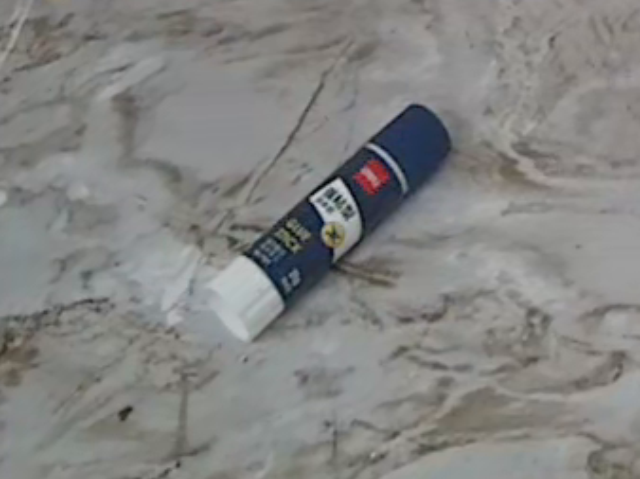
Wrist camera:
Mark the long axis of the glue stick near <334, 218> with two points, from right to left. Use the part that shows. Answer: <442, 120> and <216, 326>
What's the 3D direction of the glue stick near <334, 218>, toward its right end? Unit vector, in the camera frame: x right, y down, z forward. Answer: (0.72, -0.63, 0.29)
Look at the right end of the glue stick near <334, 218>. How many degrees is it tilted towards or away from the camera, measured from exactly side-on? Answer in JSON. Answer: {"direction": "away", "degrees": 18}
